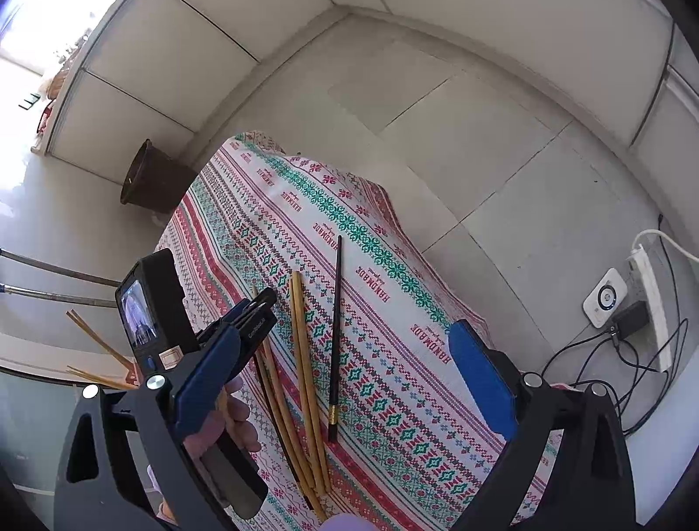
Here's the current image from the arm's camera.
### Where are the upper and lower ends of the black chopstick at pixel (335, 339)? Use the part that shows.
(340, 235) and (332, 442)

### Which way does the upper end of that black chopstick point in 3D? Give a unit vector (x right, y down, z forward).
x=0.03, y=-0.98, z=0.20

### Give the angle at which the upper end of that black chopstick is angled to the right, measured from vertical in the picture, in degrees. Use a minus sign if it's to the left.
2

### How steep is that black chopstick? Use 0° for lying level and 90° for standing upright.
1°

